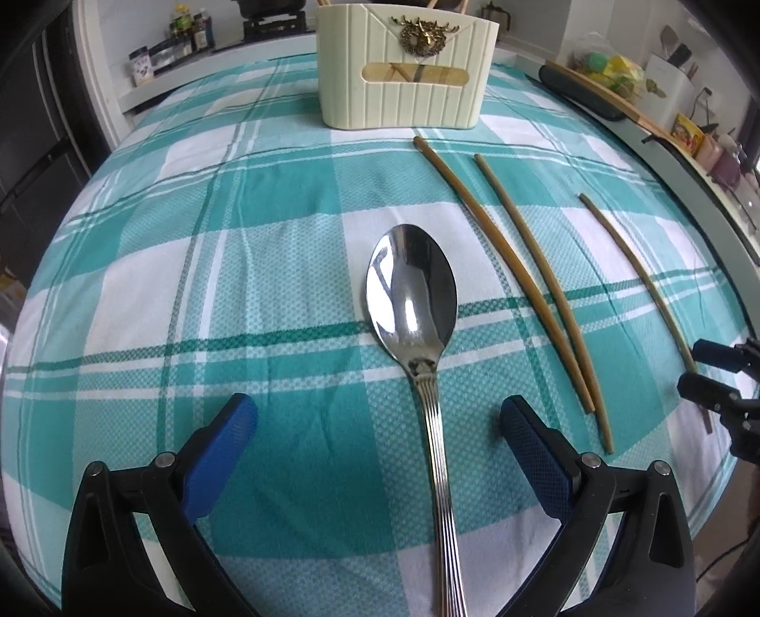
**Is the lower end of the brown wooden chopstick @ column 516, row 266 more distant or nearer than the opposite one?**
Nearer.

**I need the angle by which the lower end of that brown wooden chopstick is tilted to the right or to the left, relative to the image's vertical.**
Right by 33°.

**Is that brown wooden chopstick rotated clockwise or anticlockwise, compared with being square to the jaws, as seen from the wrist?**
Anticlockwise.

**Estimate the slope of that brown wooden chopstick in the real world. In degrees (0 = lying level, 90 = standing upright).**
0°.

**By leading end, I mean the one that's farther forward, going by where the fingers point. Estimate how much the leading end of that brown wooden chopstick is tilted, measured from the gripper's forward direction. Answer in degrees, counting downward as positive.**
-45

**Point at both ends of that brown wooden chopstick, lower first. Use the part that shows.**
column 591, row 411 and column 414, row 137

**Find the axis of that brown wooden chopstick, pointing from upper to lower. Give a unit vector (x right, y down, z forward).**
[0.30, 0.83, -0.48]

